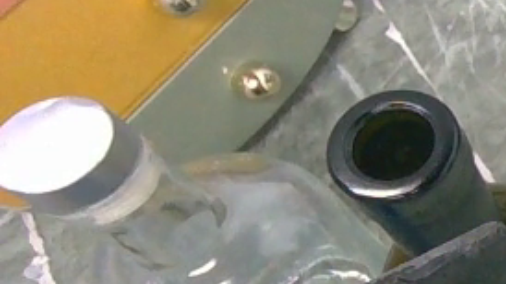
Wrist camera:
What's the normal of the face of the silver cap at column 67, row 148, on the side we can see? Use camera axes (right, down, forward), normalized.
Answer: x=-0.34, y=-0.43, z=-0.84
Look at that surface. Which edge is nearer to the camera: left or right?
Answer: the right edge
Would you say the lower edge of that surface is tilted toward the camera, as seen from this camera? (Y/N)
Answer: Y
